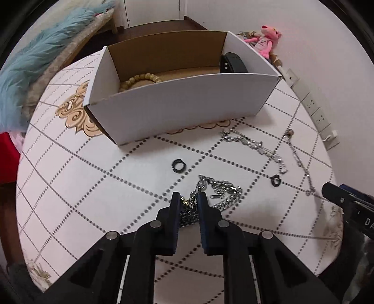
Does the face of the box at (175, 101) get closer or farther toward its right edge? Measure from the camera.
farther
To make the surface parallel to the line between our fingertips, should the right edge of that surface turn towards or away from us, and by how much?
turn it 16° towards us
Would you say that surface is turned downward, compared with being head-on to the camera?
yes
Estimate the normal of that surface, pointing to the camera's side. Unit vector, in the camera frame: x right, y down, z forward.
(0.28, 0.89, -0.36)
